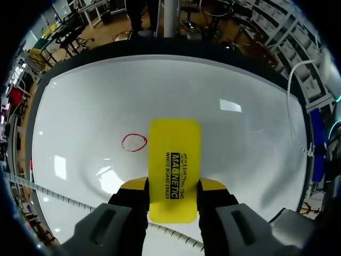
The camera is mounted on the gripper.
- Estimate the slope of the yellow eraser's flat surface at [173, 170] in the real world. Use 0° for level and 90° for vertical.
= 1°.
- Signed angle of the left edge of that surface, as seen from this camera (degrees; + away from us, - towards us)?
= -2
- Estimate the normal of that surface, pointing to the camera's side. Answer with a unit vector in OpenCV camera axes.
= x=0.01, y=-0.21, z=-0.98
